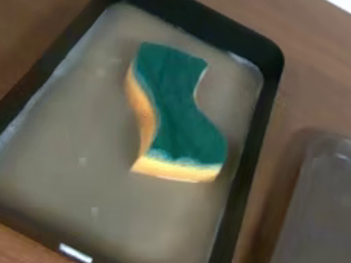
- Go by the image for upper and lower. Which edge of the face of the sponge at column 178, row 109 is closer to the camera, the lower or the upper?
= The lower edge.
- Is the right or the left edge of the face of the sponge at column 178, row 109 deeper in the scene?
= The right edge.
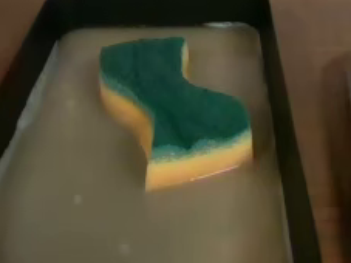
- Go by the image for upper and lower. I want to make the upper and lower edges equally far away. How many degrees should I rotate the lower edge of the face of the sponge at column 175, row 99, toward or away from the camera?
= Turn it away from the camera by 47°.
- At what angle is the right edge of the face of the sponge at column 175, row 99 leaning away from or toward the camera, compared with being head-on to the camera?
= Toward the camera by 3°.
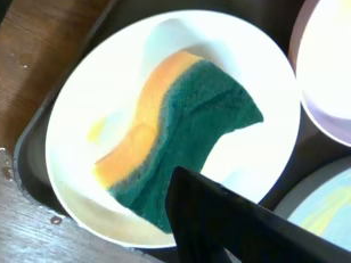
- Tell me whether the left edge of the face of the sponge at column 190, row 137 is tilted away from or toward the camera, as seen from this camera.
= Toward the camera.
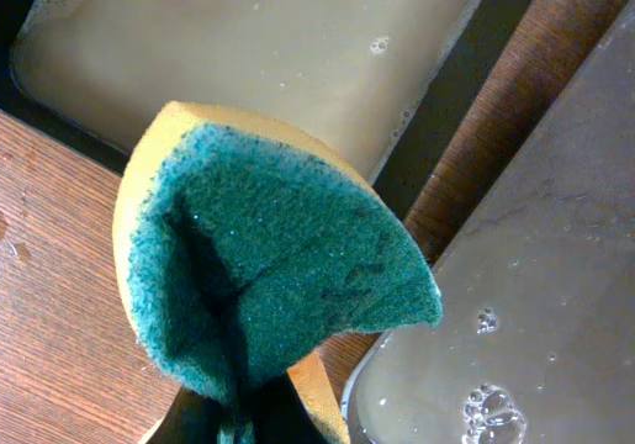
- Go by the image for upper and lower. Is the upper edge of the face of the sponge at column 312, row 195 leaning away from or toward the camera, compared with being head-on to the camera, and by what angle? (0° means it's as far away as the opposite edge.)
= Toward the camera by 13°.
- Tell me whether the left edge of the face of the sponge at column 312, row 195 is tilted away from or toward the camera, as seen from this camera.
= Toward the camera.
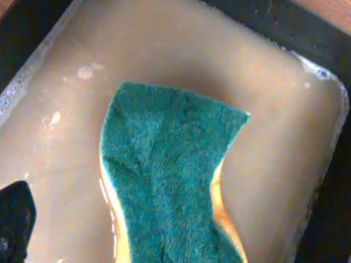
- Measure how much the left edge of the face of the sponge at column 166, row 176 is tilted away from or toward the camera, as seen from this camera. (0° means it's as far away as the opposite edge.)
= Toward the camera by 3°.
